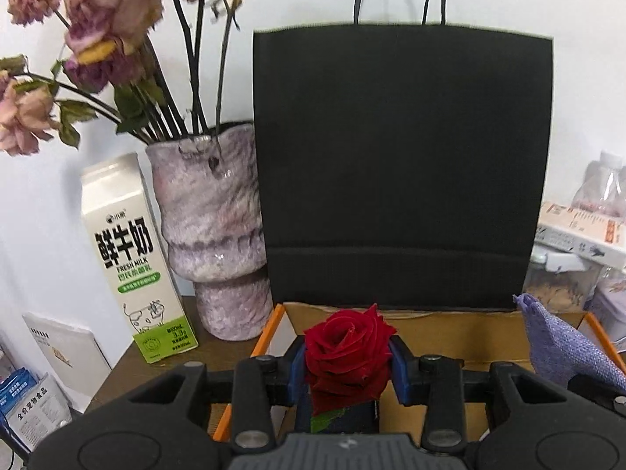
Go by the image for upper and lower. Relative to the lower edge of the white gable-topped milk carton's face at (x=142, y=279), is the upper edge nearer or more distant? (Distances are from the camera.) nearer
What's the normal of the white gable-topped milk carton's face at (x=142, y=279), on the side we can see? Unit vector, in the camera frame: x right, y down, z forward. (0.44, 0.32, -0.84)
